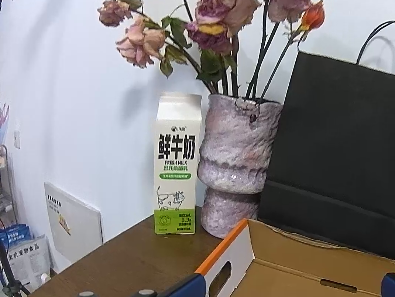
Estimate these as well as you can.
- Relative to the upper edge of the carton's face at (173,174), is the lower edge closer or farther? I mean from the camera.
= Farther
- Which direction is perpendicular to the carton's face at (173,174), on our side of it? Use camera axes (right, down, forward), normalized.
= [0.07, 0.23, -0.97]
